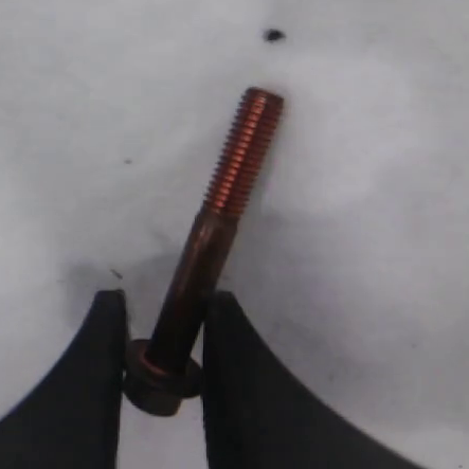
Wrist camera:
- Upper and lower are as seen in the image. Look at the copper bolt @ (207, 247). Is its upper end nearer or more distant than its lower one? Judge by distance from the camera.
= nearer
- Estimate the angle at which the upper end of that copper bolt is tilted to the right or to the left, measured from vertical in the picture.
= 20 degrees to the right
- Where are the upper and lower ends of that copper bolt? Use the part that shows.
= (266, 91) and (146, 411)
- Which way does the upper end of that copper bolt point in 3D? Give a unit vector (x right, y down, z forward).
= (0.35, -0.92, -0.16)
